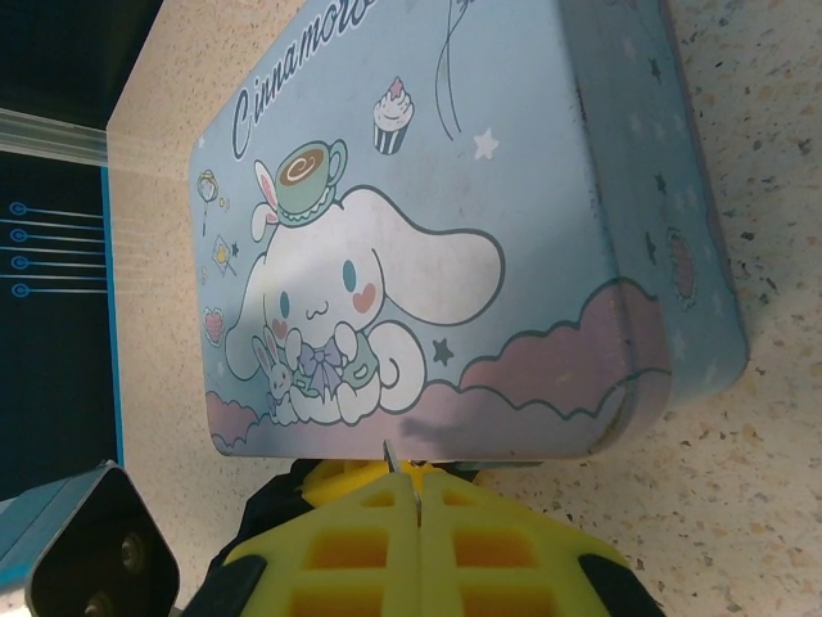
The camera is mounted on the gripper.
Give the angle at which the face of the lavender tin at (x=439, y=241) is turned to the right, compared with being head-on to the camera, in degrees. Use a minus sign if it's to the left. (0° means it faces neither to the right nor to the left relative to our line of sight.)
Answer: -44
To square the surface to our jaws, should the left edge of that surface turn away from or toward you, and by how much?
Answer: Turn it 47° toward me
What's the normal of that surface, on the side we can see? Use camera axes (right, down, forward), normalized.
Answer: (-0.74, 0.00, -0.68)
